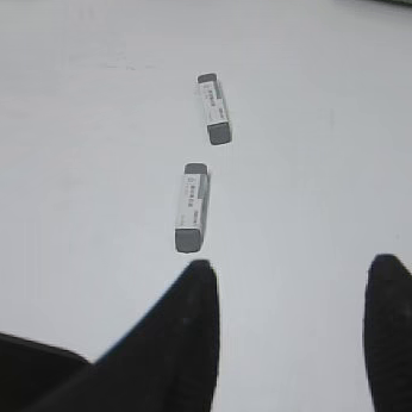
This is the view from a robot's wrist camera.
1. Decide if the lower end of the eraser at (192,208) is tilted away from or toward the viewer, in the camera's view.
toward the viewer
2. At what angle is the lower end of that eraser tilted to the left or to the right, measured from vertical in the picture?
8 degrees to the left
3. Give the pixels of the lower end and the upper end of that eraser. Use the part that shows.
(186,253) and (199,163)
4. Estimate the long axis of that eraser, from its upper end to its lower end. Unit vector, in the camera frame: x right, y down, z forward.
[-0.10, 0.86, -0.50]
